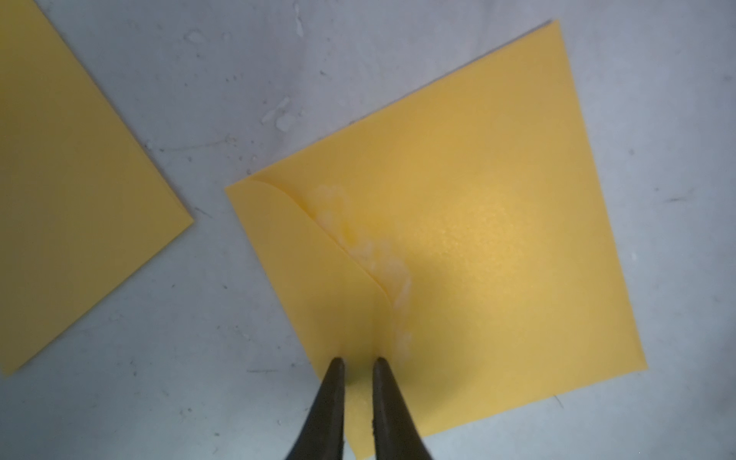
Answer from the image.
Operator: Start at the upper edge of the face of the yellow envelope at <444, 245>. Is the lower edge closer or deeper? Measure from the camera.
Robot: Deeper
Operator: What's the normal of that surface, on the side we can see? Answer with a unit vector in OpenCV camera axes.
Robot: [-0.04, 0.19, -0.98]
